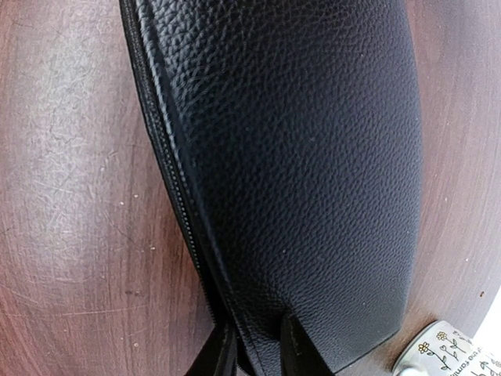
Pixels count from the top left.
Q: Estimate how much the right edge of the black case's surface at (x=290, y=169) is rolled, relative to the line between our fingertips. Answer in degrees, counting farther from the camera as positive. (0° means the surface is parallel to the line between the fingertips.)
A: 24
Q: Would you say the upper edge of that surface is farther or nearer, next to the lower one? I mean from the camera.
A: nearer
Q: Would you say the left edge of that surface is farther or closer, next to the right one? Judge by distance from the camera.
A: closer
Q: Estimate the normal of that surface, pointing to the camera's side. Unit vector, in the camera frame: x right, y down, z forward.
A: (0.39, 0.23, -0.89)
